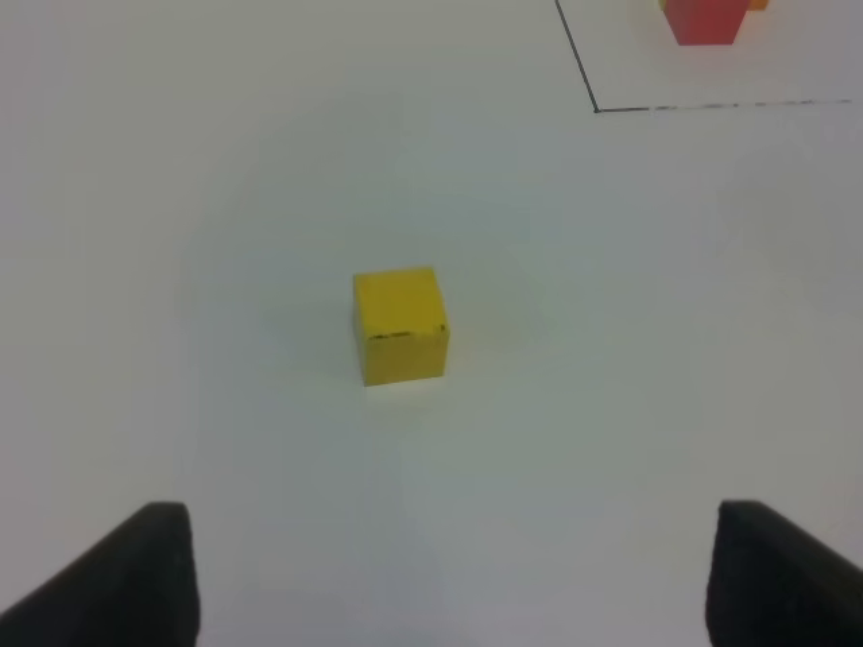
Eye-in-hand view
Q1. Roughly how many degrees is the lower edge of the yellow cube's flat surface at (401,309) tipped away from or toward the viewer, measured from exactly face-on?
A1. 34° toward

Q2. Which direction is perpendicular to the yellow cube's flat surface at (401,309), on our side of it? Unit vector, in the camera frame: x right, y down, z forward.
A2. [0.05, -0.54, -0.84]

